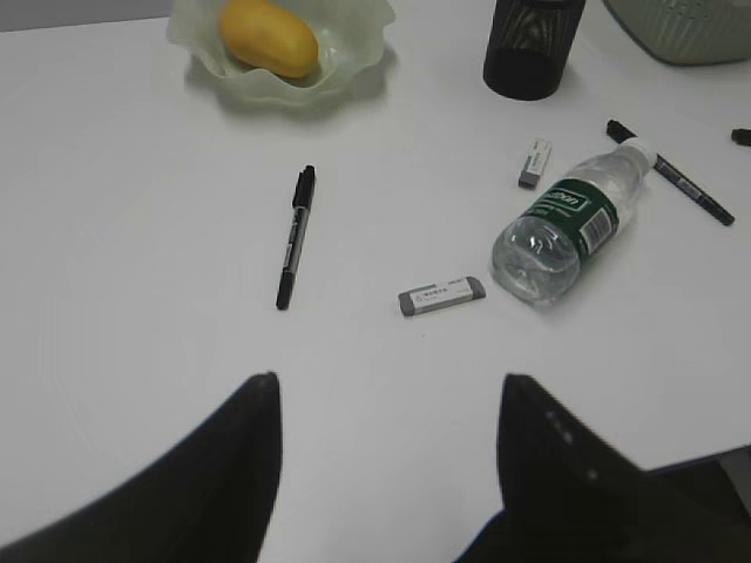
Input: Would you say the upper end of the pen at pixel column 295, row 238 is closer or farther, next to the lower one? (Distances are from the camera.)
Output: farther
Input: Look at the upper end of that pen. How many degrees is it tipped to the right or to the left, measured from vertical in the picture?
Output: 10° to the right
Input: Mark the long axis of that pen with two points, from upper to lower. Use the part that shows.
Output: column 309, row 165 and column 282, row 310
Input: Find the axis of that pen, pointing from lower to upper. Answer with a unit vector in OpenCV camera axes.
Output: x=0.06, y=-0.81, z=0.58
